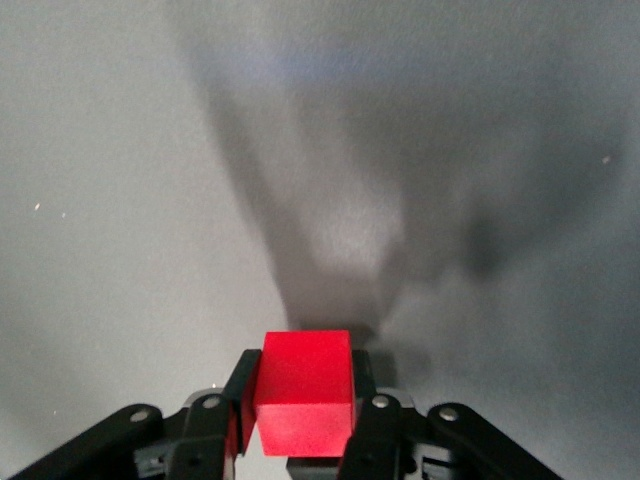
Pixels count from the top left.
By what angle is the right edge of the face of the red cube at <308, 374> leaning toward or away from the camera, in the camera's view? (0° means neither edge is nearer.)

Toward by 4 degrees.

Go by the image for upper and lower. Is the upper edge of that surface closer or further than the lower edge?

Further.

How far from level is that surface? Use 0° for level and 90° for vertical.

85 degrees.

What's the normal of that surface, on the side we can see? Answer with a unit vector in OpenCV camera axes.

(-0.03, -0.82, -0.58)

